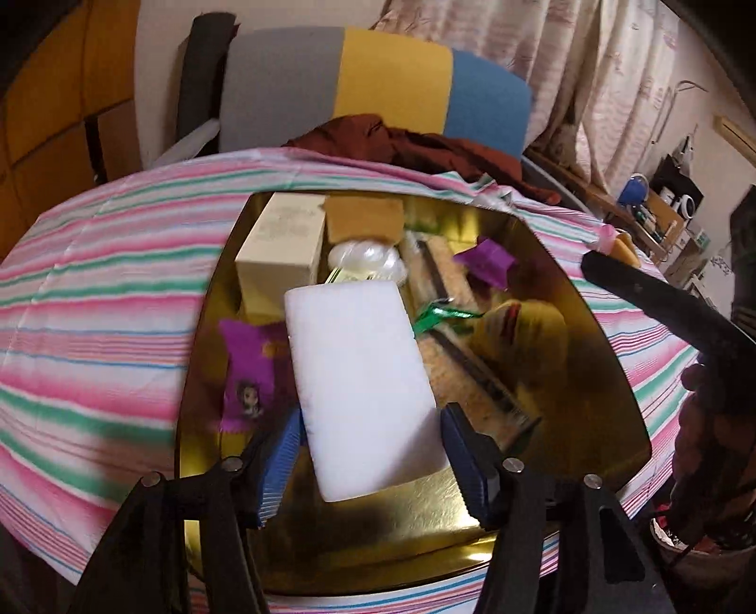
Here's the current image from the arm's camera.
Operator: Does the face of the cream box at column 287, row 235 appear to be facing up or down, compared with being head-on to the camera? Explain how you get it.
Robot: Normal (right, down, forward): x=0.18, y=-0.66, z=-0.73
Result: up
